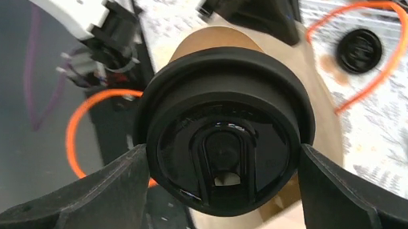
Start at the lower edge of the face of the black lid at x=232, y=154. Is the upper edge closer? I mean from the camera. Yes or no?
yes
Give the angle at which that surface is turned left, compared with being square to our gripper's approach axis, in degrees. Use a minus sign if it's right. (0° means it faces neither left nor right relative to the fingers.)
-1
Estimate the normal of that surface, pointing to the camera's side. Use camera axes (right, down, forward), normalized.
(-0.05, 0.49, -0.87)
